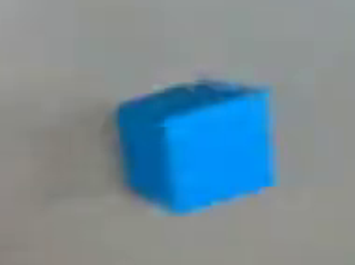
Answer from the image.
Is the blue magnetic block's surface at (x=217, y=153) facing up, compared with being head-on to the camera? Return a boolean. false
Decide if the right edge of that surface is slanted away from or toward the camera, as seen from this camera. away
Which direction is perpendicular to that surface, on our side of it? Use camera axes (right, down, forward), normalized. [0.51, 0.18, -0.84]
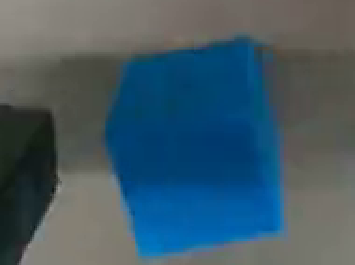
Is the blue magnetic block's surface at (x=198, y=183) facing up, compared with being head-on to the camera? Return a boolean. false
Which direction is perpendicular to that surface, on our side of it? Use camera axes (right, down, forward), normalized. [-0.10, 0.51, -0.85]
